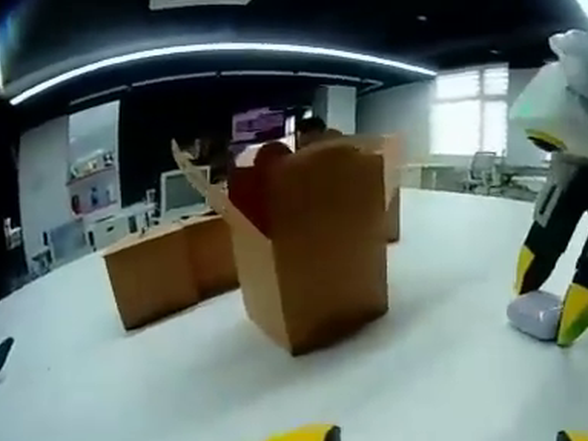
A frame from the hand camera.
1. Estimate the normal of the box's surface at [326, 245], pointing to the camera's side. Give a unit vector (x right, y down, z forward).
(0.45, 0.11, -0.89)
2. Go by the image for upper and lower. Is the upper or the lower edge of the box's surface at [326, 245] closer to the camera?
the upper edge
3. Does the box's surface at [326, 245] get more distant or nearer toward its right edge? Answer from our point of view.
more distant
